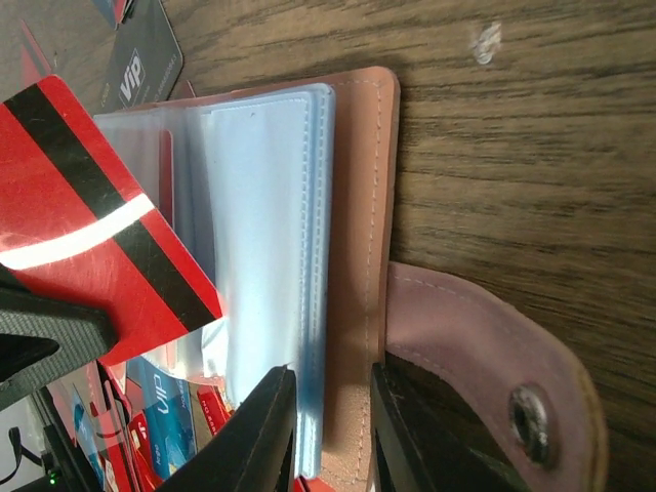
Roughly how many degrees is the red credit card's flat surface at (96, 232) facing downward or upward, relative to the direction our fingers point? 0°
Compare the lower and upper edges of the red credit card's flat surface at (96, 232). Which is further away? lower
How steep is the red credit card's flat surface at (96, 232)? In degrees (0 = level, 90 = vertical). 48°
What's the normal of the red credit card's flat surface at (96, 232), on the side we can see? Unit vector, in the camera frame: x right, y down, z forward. (0.04, 0.42, -0.90)
